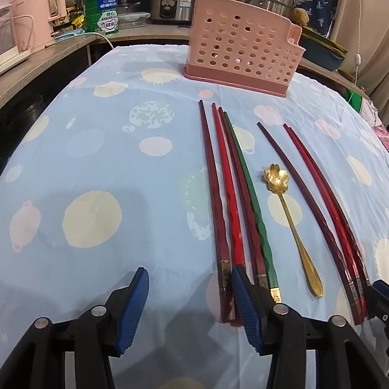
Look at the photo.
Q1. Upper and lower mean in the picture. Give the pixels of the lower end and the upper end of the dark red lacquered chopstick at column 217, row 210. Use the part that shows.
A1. column 228, row 321 and column 200, row 100

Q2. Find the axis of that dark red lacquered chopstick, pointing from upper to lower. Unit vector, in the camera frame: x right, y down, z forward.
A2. (0.05, 0.81, -0.58)

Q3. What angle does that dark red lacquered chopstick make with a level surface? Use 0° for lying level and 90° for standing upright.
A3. 1 deg

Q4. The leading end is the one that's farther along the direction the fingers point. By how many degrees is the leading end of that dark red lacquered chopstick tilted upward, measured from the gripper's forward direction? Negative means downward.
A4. 45

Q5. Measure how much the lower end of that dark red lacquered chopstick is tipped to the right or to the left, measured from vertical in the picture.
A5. 7 deg to the right

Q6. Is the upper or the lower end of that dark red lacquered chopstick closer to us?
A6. the lower end

